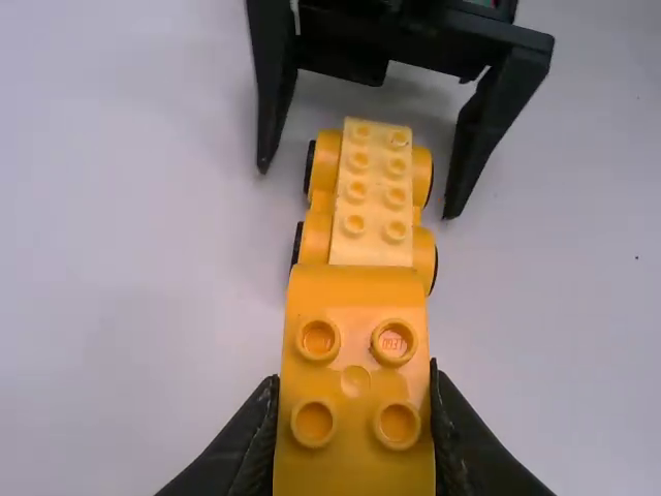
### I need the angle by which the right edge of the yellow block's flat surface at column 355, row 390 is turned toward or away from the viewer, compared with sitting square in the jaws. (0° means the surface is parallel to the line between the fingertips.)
1 deg away

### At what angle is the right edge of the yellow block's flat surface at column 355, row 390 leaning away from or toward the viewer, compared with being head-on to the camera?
3 deg away

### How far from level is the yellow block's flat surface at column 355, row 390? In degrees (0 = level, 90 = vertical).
10 deg

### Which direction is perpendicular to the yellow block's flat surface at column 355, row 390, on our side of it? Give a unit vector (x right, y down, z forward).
(-0.01, -0.39, -0.92)

